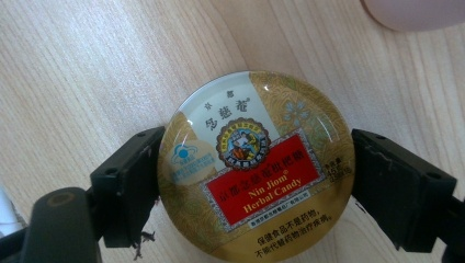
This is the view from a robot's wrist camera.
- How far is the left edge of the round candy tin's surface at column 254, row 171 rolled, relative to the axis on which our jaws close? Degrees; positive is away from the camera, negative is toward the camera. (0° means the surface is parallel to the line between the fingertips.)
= -2
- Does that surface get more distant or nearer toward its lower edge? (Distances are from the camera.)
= more distant
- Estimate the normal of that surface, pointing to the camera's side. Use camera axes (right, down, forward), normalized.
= [0.04, 0.12, -0.99]
